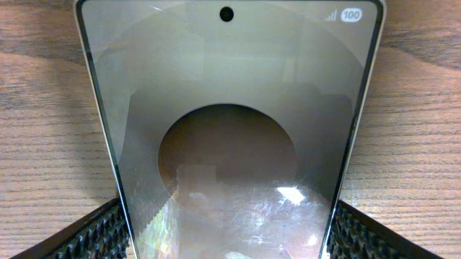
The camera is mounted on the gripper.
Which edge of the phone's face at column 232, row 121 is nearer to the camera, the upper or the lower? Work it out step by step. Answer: Normal (right, down, forward): (-0.02, 0.44, -0.90)
Result: Upper.
